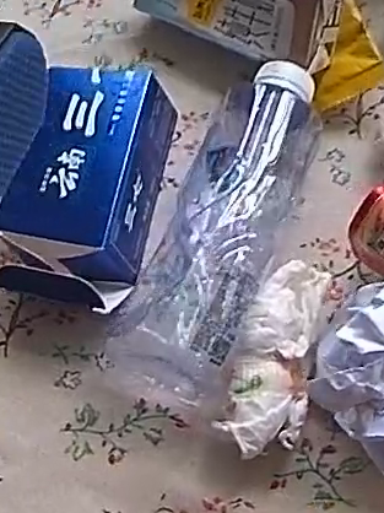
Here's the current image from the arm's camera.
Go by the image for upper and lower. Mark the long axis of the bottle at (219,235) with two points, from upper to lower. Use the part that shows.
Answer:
(298,64) and (141,402)
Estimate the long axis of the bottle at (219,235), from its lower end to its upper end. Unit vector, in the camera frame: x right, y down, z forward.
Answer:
[0.39, -0.82, 0.41]
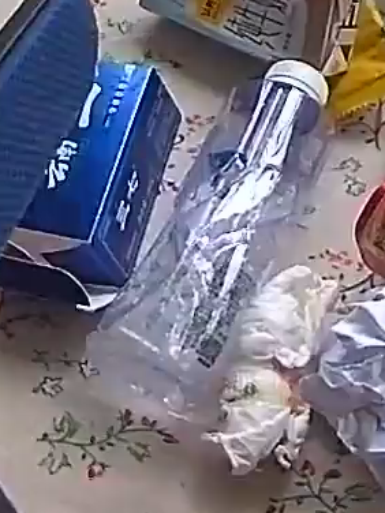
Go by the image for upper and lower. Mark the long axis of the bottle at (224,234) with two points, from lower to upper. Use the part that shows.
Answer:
(140,398) and (309,65)
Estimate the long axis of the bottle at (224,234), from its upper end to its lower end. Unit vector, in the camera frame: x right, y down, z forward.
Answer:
[-0.40, 0.75, -0.53]
